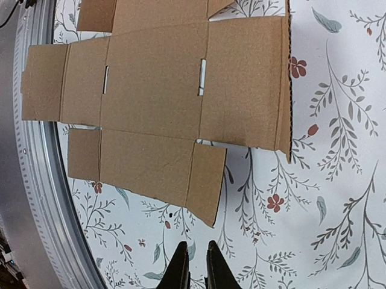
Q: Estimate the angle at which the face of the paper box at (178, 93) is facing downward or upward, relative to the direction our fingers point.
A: 20 degrees upward
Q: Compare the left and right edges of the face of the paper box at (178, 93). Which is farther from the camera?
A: the left edge
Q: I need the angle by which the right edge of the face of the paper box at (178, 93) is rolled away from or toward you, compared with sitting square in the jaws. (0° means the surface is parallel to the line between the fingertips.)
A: 20 degrees toward me
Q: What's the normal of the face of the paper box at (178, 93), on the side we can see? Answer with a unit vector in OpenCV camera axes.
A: [-0.35, 0.09, -0.93]
